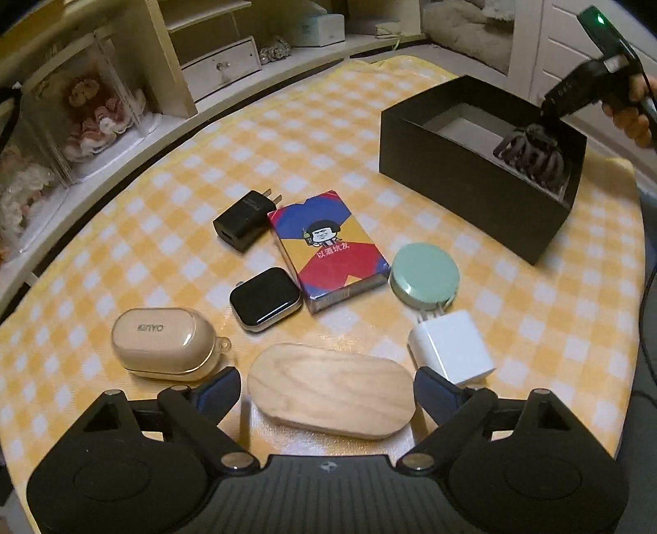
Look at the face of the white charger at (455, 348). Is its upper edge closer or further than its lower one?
Further.

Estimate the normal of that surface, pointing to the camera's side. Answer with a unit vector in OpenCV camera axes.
[-0.09, -0.62, -0.78]

